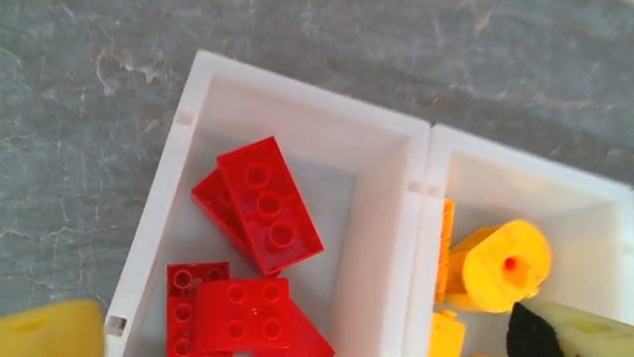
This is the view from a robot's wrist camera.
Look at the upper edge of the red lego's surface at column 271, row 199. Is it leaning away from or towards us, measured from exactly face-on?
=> Away.
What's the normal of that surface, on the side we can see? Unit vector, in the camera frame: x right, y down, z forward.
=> x=0.09, y=-0.22, z=-0.97
